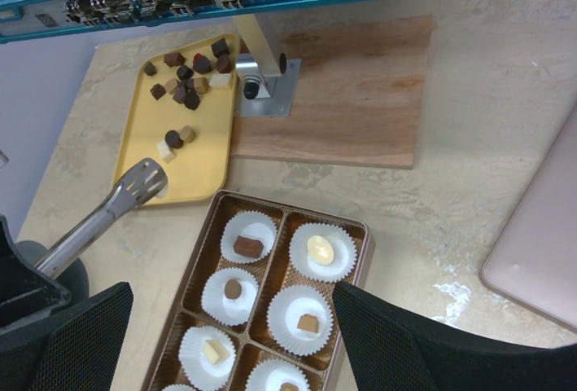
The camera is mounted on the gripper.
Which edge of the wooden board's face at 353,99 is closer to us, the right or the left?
the right edge

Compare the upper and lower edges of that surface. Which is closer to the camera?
the lower edge

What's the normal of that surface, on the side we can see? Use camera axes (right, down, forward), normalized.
x=-0.31, y=-0.35, z=-0.89

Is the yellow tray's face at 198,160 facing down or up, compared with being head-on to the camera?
up

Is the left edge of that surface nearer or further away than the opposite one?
further away

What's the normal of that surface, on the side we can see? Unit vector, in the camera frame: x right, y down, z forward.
x=-0.32, y=-0.34, z=-0.88

